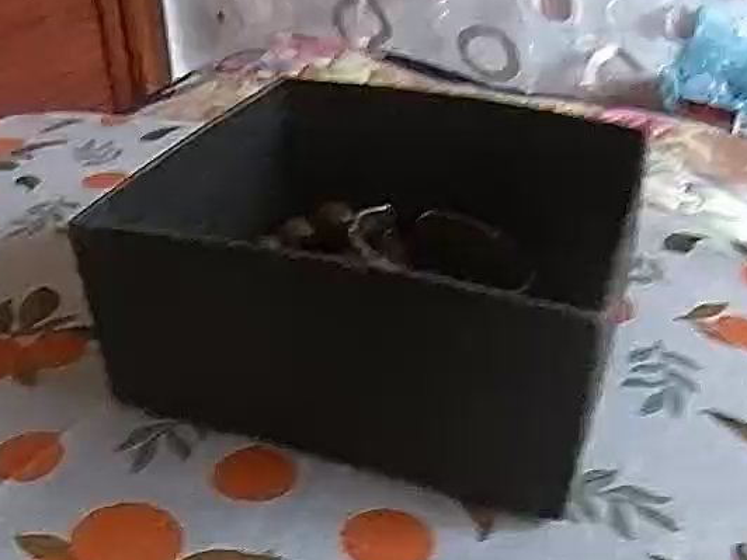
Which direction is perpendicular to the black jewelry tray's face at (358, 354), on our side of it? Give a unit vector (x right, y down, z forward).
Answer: x=-0.35, y=0.46, z=-0.82
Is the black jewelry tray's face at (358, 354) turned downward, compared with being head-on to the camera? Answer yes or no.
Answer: Yes.
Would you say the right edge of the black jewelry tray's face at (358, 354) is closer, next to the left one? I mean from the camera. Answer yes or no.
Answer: Yes.
